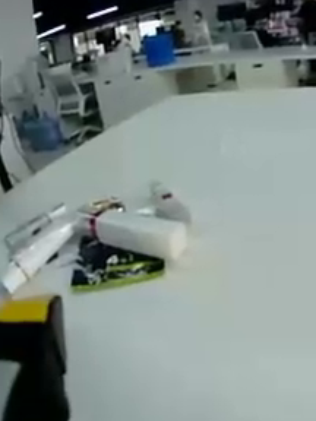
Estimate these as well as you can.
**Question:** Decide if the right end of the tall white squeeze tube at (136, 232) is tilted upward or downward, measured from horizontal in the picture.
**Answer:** downward

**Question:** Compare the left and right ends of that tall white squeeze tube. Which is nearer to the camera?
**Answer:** the right end

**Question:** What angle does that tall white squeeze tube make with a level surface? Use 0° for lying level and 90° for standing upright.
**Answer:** 4°

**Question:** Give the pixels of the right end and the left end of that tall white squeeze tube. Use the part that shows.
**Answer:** (186, 242) and (86, 221)

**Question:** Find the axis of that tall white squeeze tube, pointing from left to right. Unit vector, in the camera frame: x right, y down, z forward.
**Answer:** [0.87, 0.13, -0.48]

